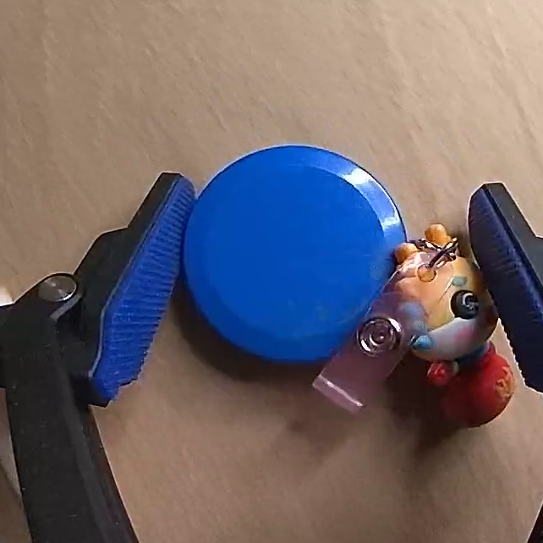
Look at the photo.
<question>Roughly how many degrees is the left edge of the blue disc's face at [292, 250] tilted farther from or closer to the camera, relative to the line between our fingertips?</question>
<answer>farther by 2 deg</answer>
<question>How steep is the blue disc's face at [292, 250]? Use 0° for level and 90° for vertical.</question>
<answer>7 deg</answer>
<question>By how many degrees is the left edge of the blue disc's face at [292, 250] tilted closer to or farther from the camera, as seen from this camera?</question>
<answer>farther by 5 deg</answer>
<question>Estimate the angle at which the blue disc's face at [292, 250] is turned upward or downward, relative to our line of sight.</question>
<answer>up by 3 deg</answer>
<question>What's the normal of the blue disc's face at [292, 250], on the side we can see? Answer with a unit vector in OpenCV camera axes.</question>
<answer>(-0.13, -0.01, -0.99)</answer>
